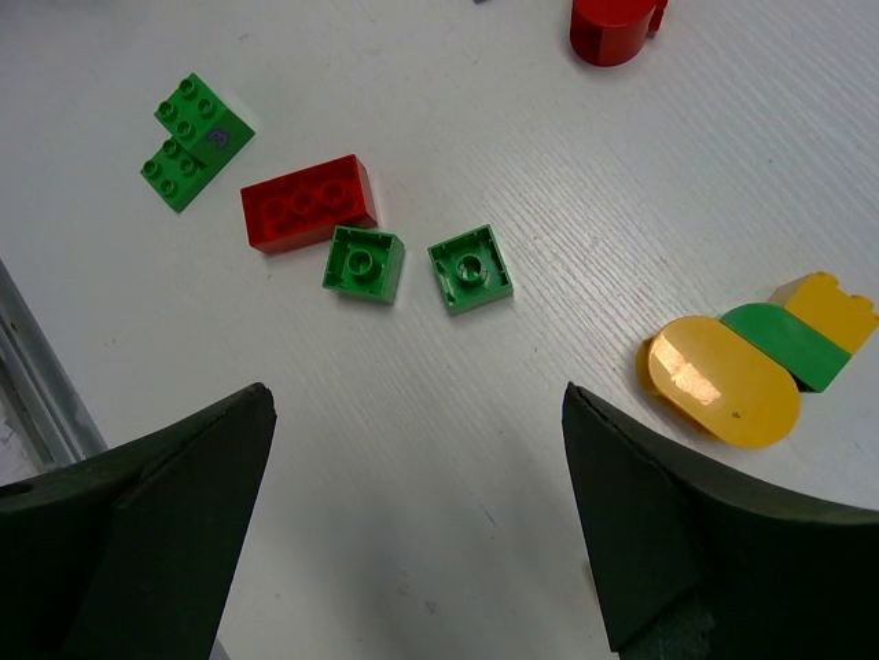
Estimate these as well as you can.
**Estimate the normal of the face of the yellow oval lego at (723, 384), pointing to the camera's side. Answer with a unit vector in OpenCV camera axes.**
x=-0.19, y=-0.11, z=-0.98

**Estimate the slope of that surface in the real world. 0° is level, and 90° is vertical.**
1 degree

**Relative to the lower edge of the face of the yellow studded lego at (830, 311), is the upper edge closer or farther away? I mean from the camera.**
farther away

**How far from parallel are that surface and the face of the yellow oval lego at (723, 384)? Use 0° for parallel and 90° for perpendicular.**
4 degrees

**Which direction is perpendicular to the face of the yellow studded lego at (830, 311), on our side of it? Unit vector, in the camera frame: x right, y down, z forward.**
x=-0.14, y=-0.15, z=-0.98

